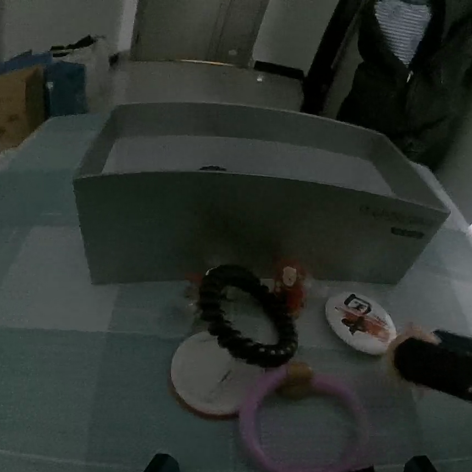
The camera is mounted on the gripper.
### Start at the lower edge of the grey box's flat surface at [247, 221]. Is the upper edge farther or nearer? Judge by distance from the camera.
nearer

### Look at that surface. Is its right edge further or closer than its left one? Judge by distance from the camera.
further

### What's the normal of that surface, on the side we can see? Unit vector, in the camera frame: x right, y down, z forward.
x=0.12, y=0.64, z=-0.76

